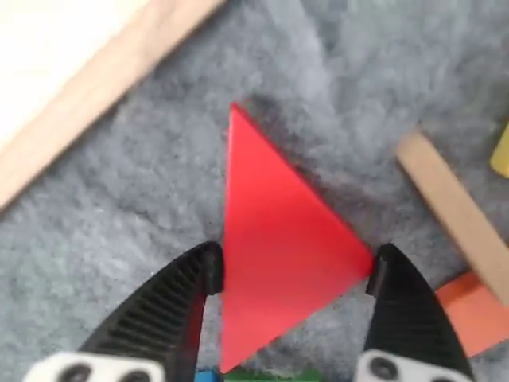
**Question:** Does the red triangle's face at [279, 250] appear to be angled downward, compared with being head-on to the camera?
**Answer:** yep

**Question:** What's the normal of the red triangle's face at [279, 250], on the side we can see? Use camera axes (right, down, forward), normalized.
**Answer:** [-0.04, 0.44, -0.90]

